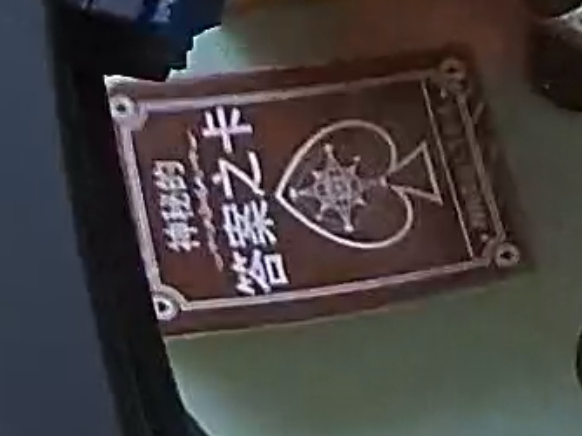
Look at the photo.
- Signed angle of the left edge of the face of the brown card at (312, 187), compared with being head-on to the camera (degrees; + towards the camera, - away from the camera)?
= 4
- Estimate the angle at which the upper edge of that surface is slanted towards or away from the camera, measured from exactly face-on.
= 4° away from the camera
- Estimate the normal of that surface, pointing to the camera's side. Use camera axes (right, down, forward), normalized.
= x=0.05, y=-0.04, z=-1.00
